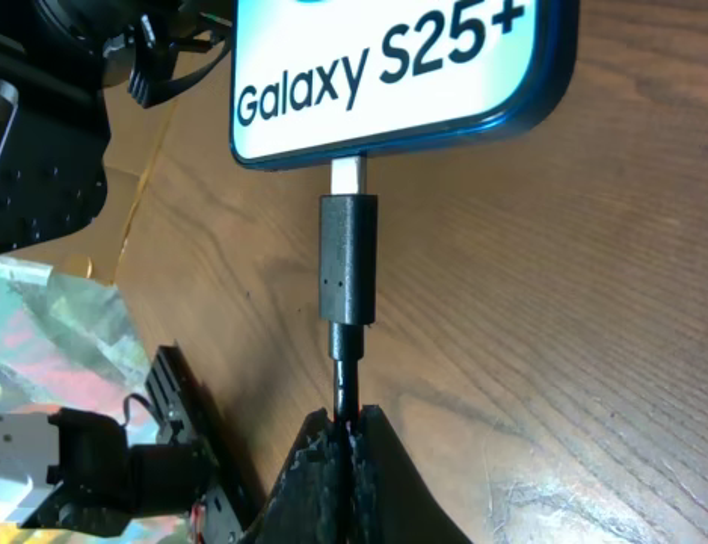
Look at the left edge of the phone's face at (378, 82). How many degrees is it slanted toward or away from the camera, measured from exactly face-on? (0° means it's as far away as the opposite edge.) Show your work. Normal (right, down, forward): x=-0.71, y=0.00, z=-0.70
Result: 45° away from the camera
